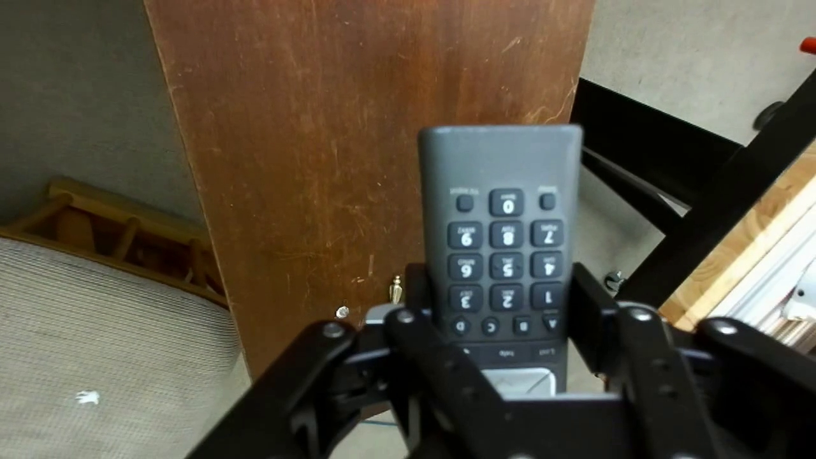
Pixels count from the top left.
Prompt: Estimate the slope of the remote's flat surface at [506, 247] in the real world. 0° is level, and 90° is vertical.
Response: 36 degrees.

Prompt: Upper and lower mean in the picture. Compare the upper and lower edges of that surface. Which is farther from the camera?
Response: The lower edge.

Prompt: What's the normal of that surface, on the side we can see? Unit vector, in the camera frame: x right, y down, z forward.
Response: (0.00, 0.19, -0.98)

